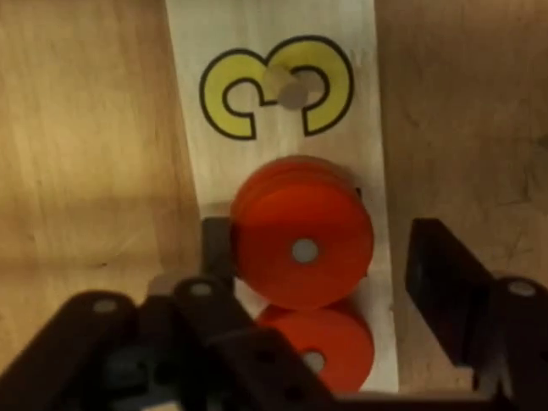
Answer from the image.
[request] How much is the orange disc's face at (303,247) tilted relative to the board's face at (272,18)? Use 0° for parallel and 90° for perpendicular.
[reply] 6°
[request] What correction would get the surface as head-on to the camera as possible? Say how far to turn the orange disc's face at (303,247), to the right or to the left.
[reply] turn it left by 8°
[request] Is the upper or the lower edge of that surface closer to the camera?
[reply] upper
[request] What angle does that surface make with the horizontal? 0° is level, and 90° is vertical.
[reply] 7°
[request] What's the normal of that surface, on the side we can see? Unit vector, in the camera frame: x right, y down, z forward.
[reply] x=0.08, y=0.25, z=-0.97
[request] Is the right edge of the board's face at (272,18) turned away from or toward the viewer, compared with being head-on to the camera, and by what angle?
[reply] away by 4°
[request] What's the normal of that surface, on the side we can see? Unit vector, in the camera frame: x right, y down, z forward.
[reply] x=0.08, y=0.36, z=-0.93
